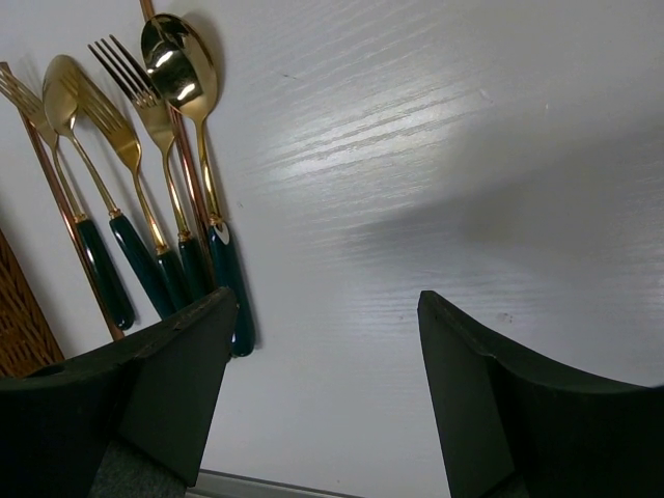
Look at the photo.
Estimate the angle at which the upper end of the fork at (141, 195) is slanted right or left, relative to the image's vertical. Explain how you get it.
Ends: upper (91, 68); lower (186, 306)
Result: 22° left
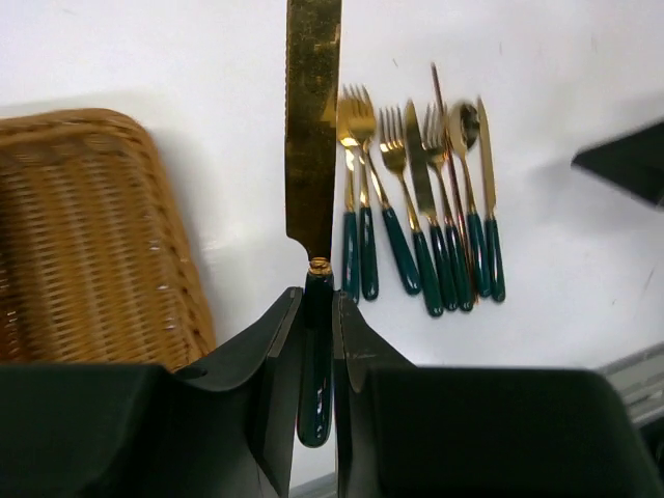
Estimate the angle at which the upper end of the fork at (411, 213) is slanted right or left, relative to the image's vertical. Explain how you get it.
Ends: upper (382, 109); lower (439, 315)
Result: 15° left
